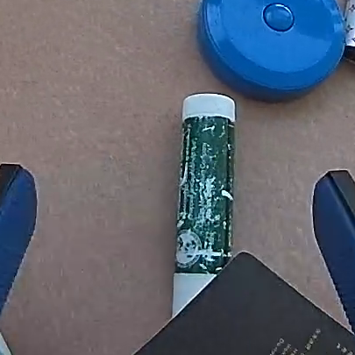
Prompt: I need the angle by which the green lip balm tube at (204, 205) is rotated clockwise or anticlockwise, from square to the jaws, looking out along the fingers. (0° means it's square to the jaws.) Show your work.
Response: Ends: upper (211, 93); lower (196, 317)
Axis, lower to upper (right, down, forward): (0.08, -0.97, 0.21)
Fingers: (-0.01, -0.51, 0.86)
Result: 6° clockwise

